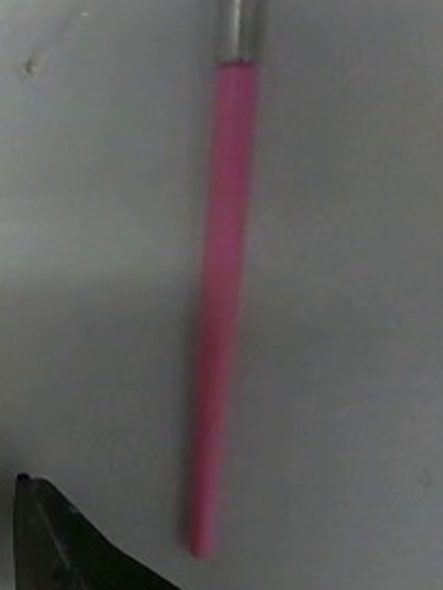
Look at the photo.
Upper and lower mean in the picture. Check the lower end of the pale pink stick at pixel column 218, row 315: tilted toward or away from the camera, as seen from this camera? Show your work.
Ends: lower column 197, row 556; upper column 238, row 64
Axis, upper to lower (right, down, forward): x=-0.07, y=0.97, z=0.24
Result: away from the camera
